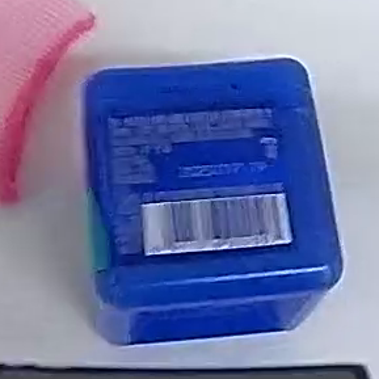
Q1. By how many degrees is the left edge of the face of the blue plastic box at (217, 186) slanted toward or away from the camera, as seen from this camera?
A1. 7 deg toward the camera

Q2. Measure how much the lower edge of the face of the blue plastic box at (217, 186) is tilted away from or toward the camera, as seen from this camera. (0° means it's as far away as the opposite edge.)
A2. 17 deg toward the camera

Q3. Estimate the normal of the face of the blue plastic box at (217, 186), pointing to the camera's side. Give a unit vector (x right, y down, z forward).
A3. [0.09, -0.29, -0.95]

